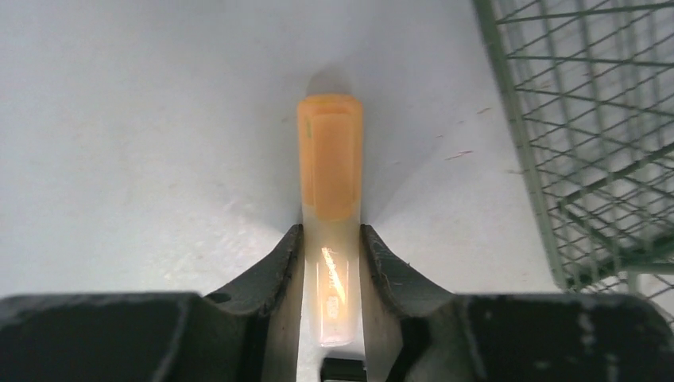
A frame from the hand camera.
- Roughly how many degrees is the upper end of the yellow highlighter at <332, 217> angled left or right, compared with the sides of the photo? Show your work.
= Ends: upper <329, 94>; lower <336, 346>
Result: 2 degrees left
